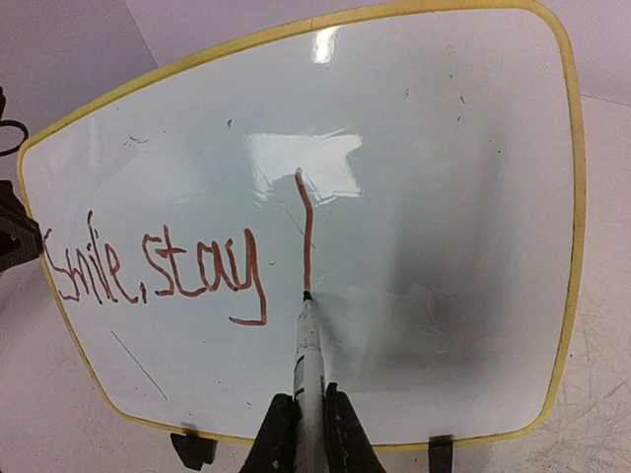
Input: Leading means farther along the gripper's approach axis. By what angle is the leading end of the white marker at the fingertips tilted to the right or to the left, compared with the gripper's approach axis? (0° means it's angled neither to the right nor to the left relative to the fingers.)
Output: 1° left.
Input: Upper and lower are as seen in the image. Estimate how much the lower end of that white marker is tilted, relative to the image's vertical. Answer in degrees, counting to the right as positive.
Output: 2
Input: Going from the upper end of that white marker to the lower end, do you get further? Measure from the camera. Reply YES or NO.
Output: NO
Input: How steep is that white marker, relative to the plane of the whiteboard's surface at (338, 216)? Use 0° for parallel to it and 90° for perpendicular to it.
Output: 76°.
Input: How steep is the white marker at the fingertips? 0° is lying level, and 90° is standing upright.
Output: 35°.
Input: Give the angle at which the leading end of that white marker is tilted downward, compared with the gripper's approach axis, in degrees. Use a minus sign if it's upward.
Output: 12
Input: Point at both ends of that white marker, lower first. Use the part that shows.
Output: (312, 472) and (306, 292)
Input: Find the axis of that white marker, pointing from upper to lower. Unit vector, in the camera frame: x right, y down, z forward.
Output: [0.04, 0.24, -0.97]
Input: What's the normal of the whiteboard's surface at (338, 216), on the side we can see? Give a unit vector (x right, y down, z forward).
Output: [-0.20, 0.31, -0.93]
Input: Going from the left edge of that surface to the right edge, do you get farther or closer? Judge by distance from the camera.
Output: Closer.
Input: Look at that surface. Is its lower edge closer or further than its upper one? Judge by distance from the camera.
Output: Further.
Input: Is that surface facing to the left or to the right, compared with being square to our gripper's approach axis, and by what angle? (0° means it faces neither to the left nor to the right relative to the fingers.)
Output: 13° left.
